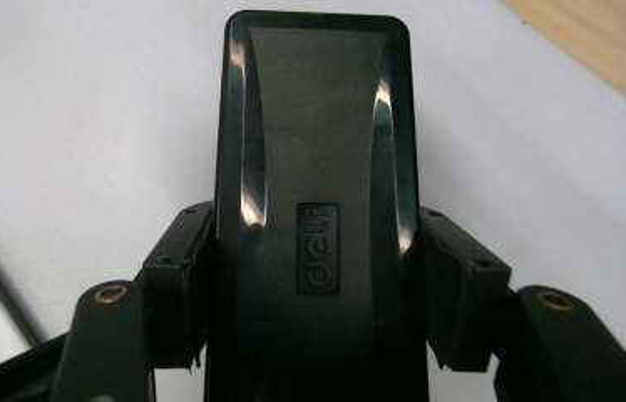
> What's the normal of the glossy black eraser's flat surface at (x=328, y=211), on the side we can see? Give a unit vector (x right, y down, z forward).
[0.11, -0.17, -0.98]
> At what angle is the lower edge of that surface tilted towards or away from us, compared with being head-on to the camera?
Towards by 8°
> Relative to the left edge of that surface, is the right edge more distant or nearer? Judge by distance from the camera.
More distant
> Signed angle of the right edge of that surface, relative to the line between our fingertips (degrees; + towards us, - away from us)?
1
